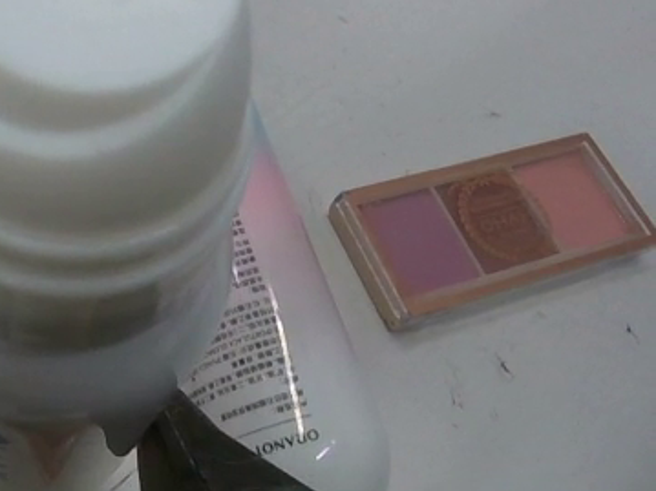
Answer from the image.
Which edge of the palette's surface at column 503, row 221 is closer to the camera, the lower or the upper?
the lower edge

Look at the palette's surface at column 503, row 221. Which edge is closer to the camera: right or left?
the left edge

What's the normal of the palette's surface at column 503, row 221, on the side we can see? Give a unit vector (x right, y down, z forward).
x=0.43, y=-0.46, z=-0.78

